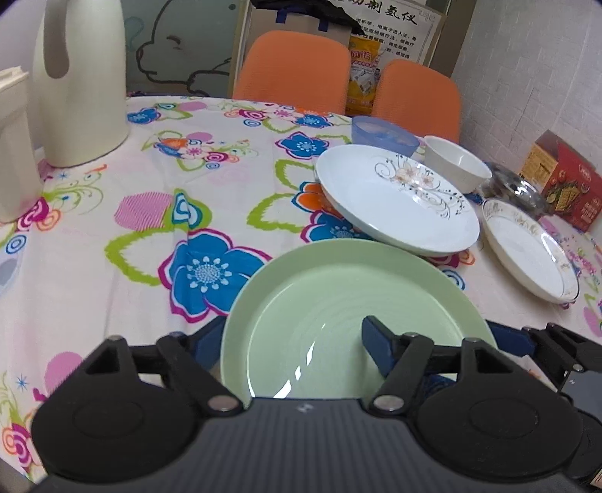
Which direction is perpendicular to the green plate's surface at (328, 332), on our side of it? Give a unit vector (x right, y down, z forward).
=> x=0.19, y=-0.65, z=-0.73
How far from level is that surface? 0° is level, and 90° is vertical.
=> 4 deg.
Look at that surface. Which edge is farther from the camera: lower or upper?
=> Upper.
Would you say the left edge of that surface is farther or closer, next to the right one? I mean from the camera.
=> Closer.
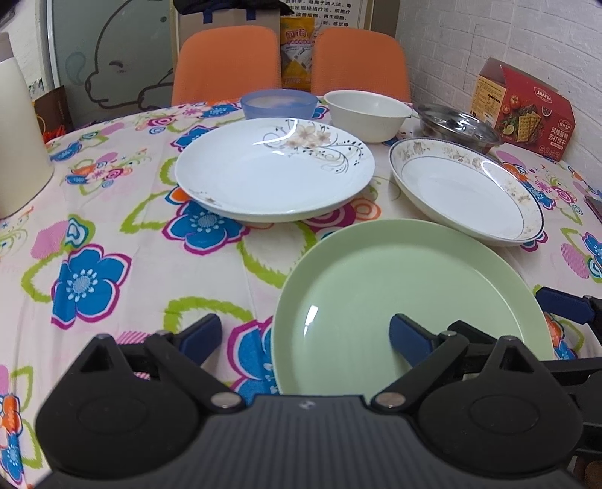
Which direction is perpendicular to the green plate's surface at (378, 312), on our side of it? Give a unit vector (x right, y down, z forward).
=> x=0.05, y=-0.70, z=-0.71
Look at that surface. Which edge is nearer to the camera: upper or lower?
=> Lower.
